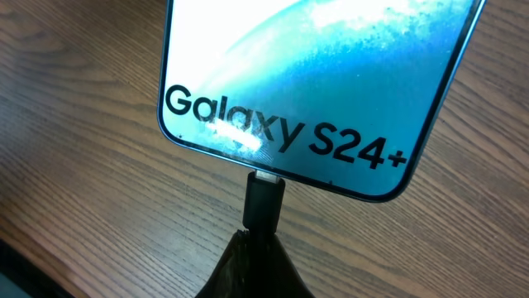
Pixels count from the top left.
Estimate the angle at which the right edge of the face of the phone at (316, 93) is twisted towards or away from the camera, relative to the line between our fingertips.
14° towards
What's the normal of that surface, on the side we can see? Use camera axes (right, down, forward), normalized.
x=-0.24, y=0.21, z=-0.95
